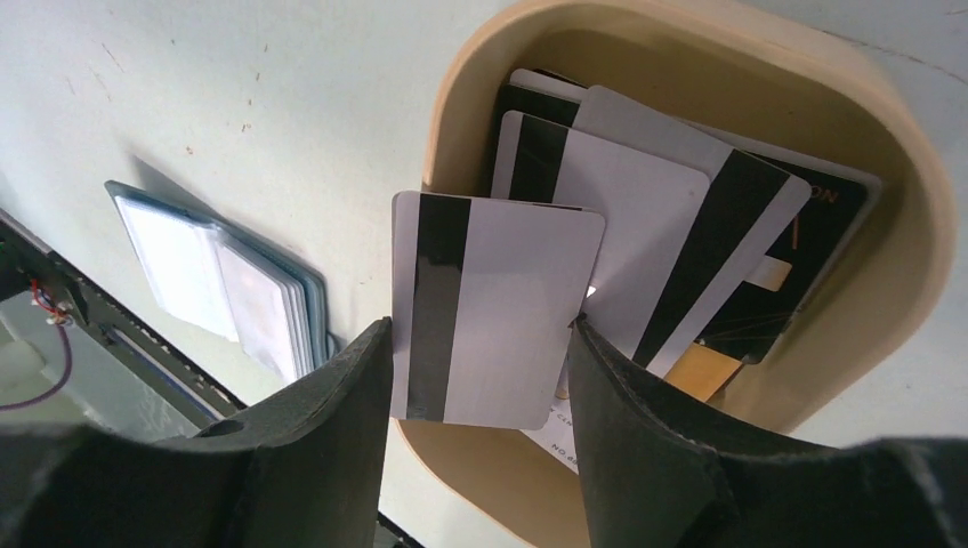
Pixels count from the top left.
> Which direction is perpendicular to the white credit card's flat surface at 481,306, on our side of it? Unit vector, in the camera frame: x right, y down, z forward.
[-0.03, 0.51, -0.86]
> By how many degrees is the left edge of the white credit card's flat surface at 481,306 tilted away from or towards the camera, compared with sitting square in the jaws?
1° away from the camera
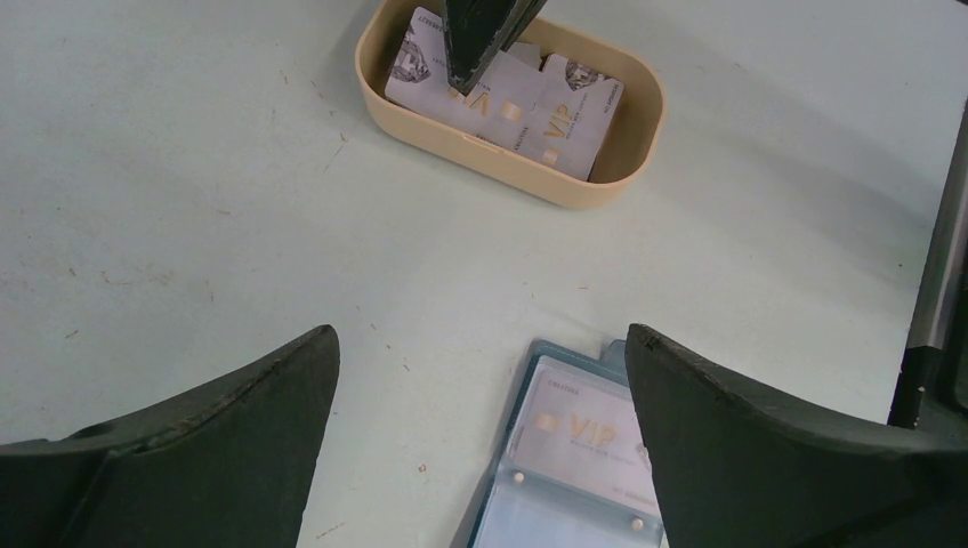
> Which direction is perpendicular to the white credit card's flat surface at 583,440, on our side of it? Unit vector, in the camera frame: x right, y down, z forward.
[0.04, -0.20, -0.98]
